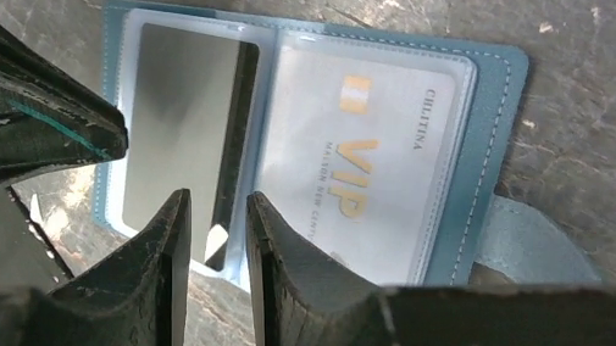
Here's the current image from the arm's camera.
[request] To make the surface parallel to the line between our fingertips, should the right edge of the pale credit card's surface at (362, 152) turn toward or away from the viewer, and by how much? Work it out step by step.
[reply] Normal (right, down, forward): (-0.36, 0.20, -0.91)
Line between the fingertips: (0.98, -0.01, 0.18)
Result: Turn it away from the viewer by 31 degrees
